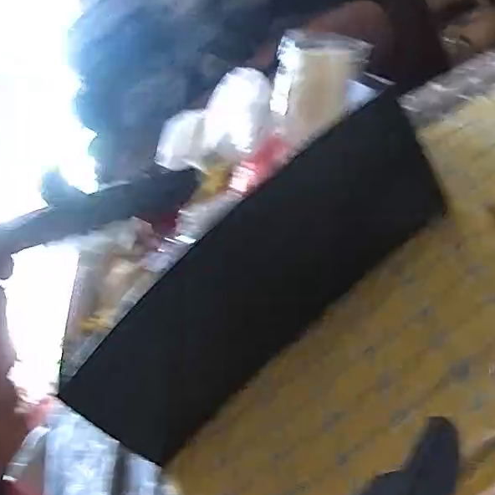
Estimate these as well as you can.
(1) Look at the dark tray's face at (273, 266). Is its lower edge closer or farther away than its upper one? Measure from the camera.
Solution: Farther away.
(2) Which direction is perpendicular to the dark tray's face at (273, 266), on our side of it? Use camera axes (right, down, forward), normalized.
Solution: [0.22, 0.42, -0.88]
